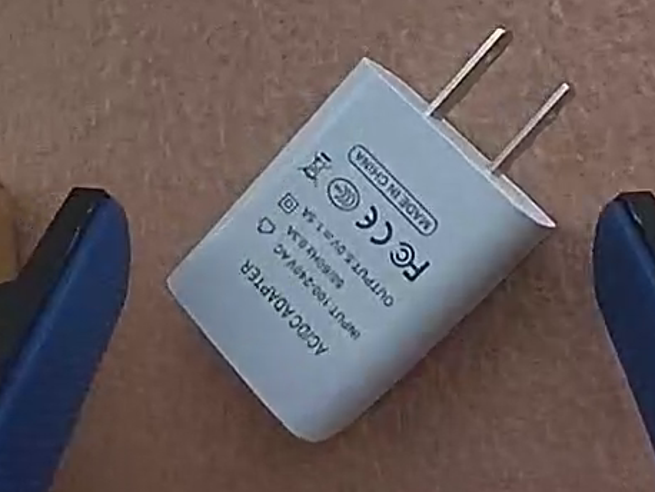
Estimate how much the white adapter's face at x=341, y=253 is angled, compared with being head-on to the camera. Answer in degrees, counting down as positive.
0
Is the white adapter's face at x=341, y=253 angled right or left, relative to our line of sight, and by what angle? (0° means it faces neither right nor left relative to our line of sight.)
left by 21°
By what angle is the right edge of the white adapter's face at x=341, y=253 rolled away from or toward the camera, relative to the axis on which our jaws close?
toward the camera by 20°
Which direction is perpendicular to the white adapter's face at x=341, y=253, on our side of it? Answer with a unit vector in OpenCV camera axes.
(-0.37, 0.00, -0.93)
